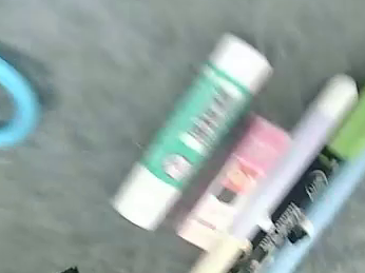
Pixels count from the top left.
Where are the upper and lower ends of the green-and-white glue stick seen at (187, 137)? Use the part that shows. (251, 46) and (128, 221)
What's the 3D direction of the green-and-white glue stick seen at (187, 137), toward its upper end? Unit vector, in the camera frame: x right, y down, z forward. [0.57, -0.82, -0.03]
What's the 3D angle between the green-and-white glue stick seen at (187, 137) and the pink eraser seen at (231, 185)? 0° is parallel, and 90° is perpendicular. 2°.
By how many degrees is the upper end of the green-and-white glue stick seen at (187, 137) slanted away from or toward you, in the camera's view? 2° toward.
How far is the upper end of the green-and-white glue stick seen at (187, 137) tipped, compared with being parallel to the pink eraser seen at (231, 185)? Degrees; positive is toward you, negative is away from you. 2
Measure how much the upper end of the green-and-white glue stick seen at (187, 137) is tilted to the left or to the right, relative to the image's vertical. 35° right.
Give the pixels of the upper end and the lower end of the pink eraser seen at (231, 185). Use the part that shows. (277, 125) and (188, 242)
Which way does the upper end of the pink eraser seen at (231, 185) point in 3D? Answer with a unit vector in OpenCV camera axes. [0.58, -0.81, 0.01]
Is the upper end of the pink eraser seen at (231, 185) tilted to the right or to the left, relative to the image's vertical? Right.
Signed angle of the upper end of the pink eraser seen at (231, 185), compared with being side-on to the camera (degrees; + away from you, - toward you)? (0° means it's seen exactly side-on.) -1
